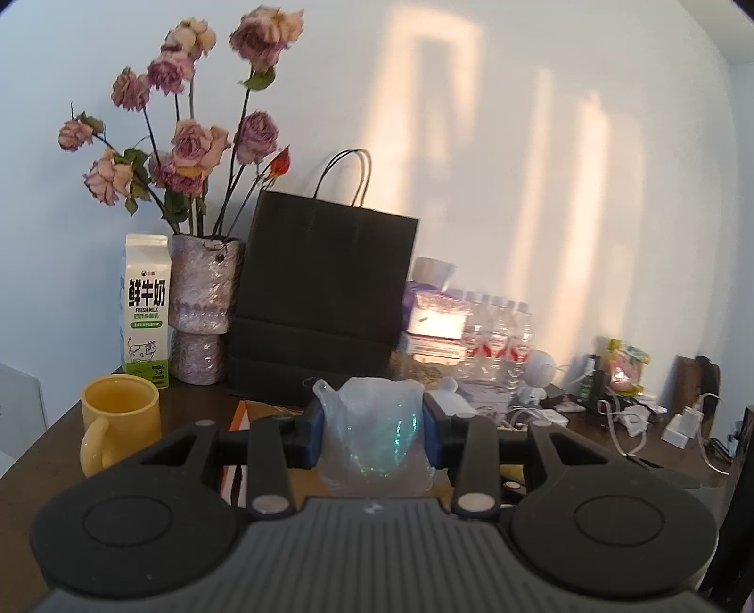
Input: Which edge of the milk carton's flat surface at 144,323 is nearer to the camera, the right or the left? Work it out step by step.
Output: Normal (right, down, forward): (0.72, 0.24, -0.65)
Result: left
